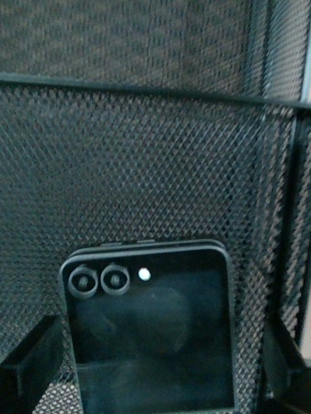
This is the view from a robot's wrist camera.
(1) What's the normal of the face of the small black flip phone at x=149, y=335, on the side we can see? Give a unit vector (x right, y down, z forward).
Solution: x=-0.01, y=0.18, z=-0.98
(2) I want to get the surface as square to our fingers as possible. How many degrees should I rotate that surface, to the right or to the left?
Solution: turn it 5 deg left
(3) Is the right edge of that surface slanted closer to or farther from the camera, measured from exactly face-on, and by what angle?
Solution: 1 deg closer
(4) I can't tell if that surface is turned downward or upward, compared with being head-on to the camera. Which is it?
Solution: down
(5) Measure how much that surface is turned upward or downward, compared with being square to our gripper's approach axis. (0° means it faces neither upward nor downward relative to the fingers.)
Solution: 3 deg down
